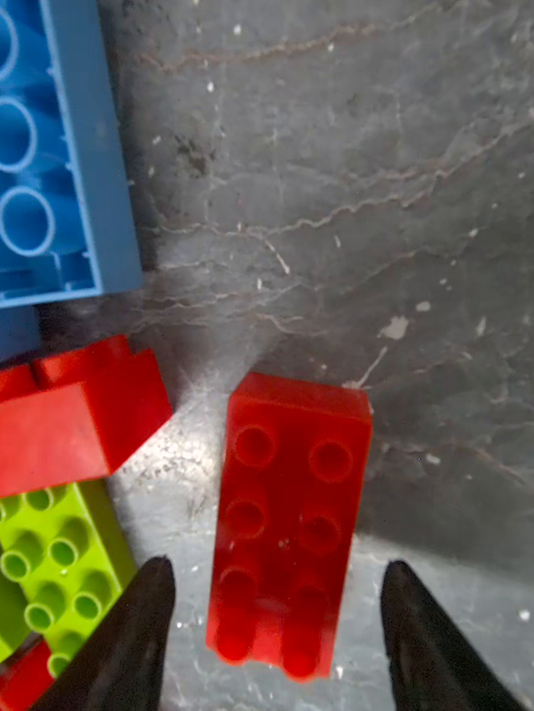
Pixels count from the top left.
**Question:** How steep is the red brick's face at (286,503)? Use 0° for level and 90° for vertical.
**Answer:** 7 deg

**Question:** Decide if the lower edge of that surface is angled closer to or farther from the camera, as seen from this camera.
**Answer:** Farther from the camera

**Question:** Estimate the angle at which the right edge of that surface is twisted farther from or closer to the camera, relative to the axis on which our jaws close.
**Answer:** Closer to the camera by 5 deg

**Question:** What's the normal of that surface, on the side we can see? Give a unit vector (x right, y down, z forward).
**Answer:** x=-0.11, y=0.13, z=-0.99

